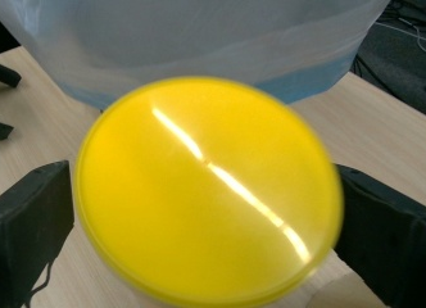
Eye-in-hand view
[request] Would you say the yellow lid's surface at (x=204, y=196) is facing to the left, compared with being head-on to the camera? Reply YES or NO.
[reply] NO
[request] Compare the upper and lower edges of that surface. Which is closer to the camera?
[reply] Lower
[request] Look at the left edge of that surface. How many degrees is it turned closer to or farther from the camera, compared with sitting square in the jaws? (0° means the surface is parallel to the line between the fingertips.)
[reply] 0 degrees
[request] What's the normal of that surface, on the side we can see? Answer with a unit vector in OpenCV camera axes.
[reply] [0.15, -0.54, -0.83]
